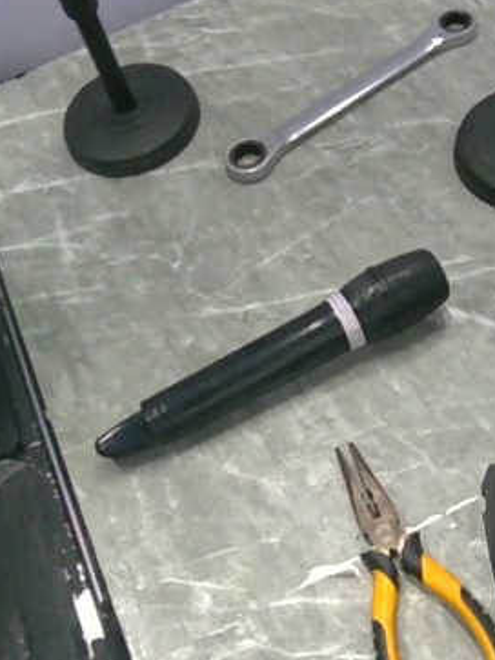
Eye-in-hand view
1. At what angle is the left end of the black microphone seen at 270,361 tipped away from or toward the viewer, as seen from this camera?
0°
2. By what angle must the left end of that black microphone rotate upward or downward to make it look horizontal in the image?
turn it up by 28°
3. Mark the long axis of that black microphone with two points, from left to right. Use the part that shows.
97,451 and 443,271
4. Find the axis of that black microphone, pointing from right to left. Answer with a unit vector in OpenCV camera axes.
[-0.89, 0.46, 0.00]
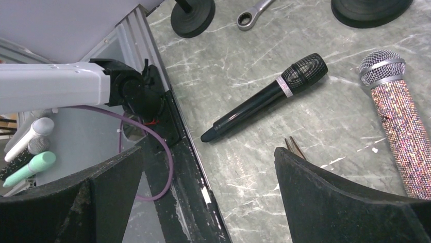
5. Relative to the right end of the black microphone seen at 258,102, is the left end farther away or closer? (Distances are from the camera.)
farther away
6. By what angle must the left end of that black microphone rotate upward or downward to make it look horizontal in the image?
turn it up by 31°
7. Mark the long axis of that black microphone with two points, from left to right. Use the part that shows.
200,138 and 324,62
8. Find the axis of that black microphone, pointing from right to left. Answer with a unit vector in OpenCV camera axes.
[-0.80, 0.49, 0.34]
